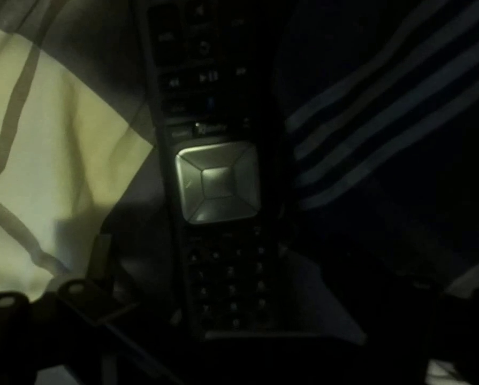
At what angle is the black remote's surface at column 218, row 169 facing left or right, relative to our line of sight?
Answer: 4 degrees right.
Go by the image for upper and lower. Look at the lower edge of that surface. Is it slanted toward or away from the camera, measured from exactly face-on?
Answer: Away.
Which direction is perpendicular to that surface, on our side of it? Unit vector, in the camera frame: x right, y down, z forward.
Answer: (0.12, 0.32, -0.94)
